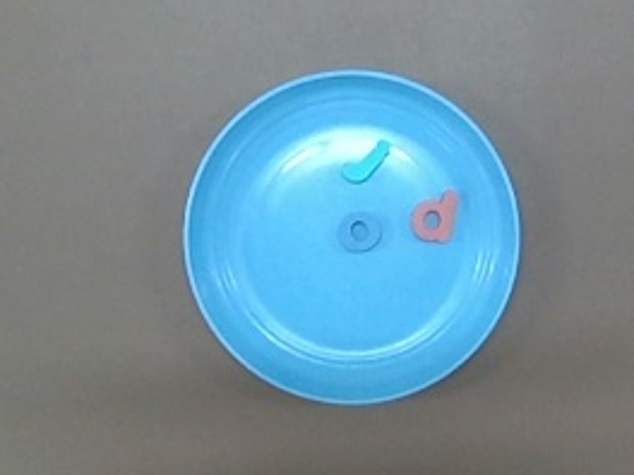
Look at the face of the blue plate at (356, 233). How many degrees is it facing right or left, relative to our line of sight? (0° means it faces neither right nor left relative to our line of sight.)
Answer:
left by 1 degree
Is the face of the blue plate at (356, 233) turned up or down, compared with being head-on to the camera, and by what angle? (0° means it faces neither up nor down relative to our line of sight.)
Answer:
down by 3 degrees
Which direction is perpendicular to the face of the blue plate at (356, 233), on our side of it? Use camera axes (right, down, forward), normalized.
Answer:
[-0.05, 0.06, -1.00]
